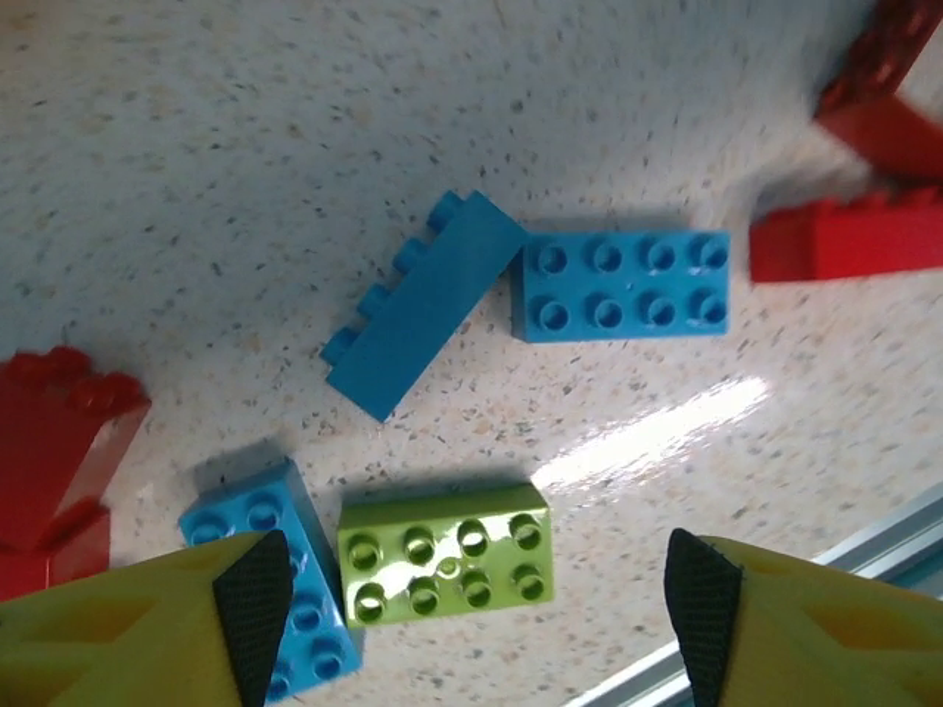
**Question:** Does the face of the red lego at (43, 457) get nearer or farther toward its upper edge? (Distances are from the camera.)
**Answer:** nearer

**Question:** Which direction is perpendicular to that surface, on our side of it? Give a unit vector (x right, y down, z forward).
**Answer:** [0.18, 0.11, -0.98]

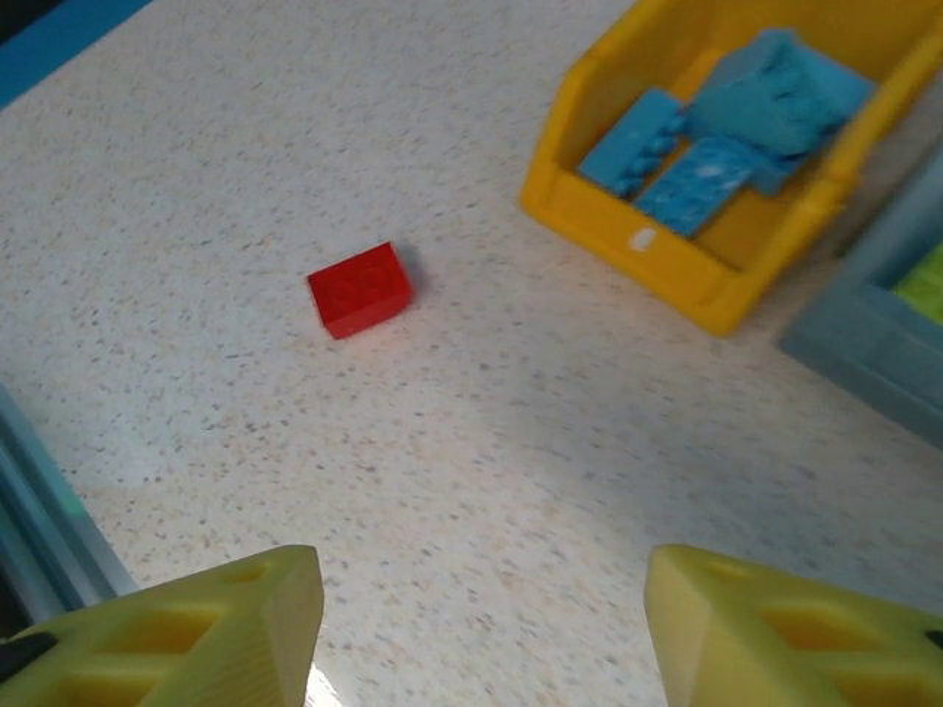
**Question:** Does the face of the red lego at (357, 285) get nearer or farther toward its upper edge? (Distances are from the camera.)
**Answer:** farther

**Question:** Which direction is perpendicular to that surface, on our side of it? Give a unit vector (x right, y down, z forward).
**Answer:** [-0.06, -0.29, -0.95]

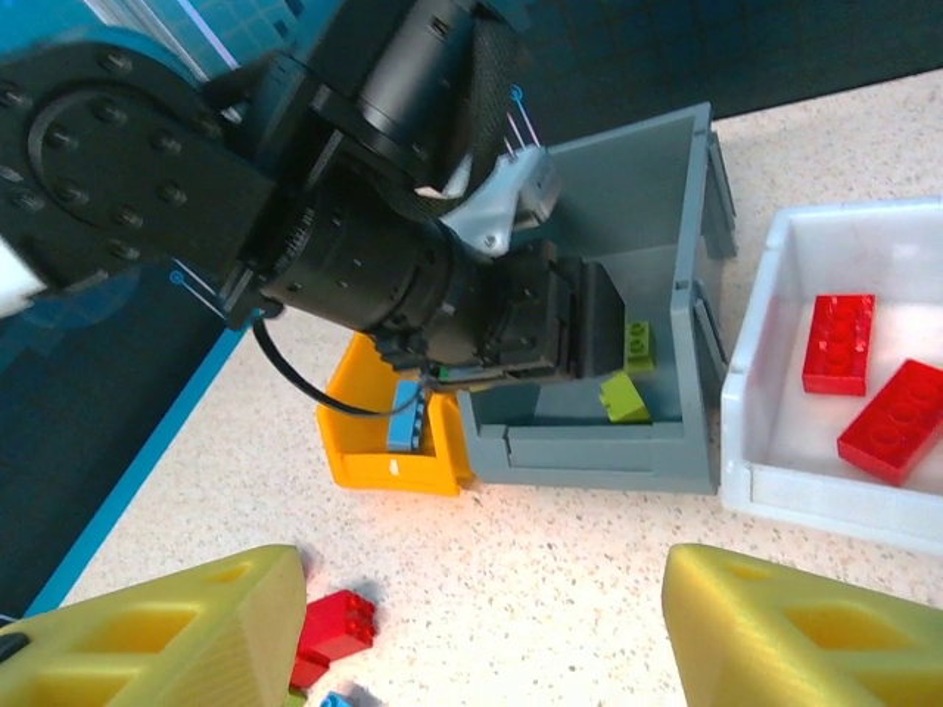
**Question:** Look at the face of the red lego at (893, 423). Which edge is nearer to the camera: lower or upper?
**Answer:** the lower edge

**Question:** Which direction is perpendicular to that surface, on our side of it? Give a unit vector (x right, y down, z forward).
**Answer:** [-0.51, -0.58, -0.63]

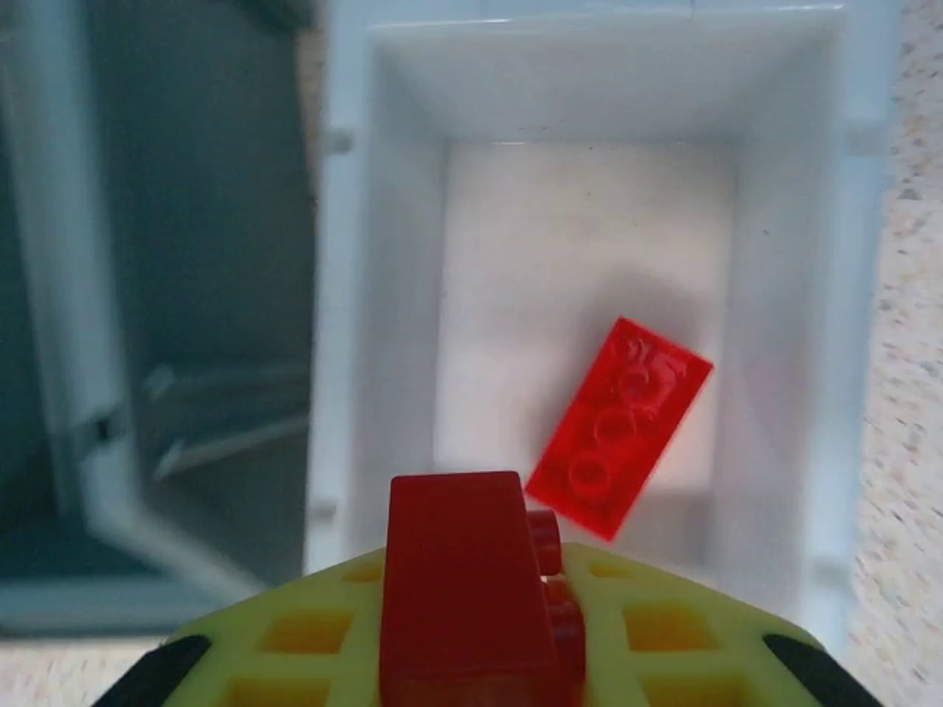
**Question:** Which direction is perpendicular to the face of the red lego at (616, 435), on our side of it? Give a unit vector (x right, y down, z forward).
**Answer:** [-0.20, 0.04, -0.98]

